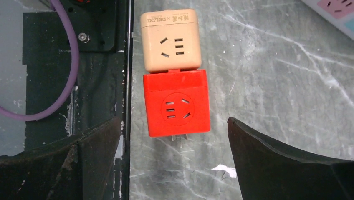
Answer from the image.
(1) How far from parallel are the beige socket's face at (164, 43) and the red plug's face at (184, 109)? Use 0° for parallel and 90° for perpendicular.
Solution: 3°
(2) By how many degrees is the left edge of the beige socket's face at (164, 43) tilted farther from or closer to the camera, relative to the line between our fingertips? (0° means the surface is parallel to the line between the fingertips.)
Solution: closer by 2°
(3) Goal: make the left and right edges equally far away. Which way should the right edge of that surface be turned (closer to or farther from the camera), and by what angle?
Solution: turn it farther from the camera by 3°
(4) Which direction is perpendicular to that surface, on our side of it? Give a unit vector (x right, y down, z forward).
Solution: (0.01, 0.04, -1.00)
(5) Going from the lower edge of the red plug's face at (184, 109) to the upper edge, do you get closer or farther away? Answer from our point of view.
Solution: closer
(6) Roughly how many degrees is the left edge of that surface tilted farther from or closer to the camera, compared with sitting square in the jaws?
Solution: closer by 3°
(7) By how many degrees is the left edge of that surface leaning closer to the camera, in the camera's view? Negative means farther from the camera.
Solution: 4
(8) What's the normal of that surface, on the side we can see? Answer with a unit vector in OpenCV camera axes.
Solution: (0.02, 0.09, -1.00)
